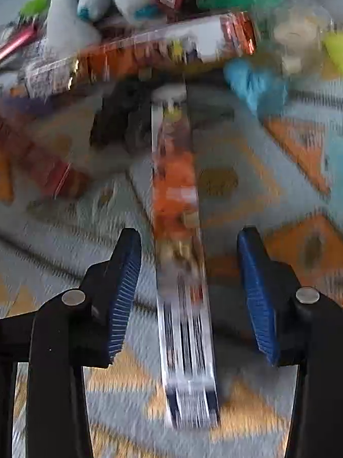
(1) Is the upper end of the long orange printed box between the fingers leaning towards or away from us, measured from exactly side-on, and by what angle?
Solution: 28 degrees away
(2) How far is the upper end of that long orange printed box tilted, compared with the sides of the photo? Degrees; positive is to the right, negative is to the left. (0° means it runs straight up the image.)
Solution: -4
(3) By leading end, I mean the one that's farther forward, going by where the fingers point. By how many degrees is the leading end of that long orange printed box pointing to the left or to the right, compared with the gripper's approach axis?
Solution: 5 degrees left
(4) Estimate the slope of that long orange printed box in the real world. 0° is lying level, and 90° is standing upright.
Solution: 3 degrees
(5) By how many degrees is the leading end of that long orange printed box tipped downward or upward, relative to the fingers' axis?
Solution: 36 degrees up
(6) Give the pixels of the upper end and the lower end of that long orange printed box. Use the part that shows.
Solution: x=169, y=84 and x=192, y=429
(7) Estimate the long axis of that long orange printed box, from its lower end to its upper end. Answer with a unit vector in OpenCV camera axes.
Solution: [-0.05, -0.90, 0.43]
